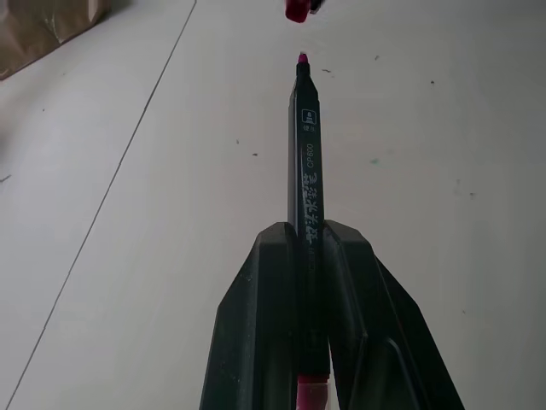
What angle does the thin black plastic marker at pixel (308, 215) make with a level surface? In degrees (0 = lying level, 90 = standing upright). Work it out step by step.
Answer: Ends: upper (300, 53); lower (314, 382)
Axis, lower to upper (right, down, forward): x=0.01, y=-0.87, z=0.49
Up: x=-0.31, y=-0.49, z=-0.82
Result: 1 degree
